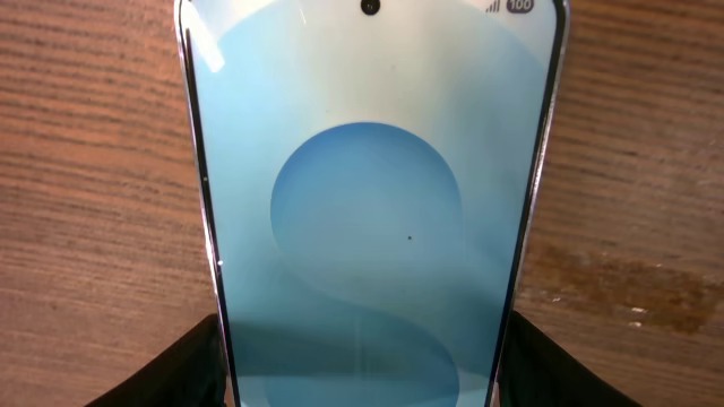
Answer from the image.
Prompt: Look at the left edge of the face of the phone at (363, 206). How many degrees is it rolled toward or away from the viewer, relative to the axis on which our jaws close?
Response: 0°

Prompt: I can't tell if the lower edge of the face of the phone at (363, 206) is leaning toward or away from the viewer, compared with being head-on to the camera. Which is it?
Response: away

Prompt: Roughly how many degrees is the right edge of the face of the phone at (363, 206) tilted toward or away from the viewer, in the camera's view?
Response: 0°

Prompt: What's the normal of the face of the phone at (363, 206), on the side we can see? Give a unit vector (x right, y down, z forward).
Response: [0.00, 0.32, -0.95]

